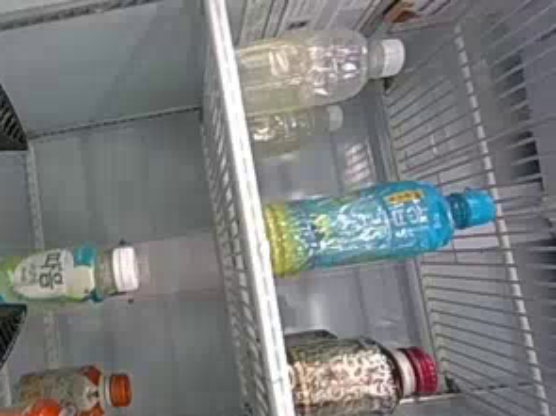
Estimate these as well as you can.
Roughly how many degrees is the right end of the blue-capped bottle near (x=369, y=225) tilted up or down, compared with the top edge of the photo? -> up by 9 degrees
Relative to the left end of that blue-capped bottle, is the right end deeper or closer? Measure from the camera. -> deeper
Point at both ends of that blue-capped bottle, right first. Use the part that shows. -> (x=494, y=205) and (x=268, y=242)
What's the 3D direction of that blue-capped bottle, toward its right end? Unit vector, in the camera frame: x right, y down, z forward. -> (0.95, -0.16, 0.26)
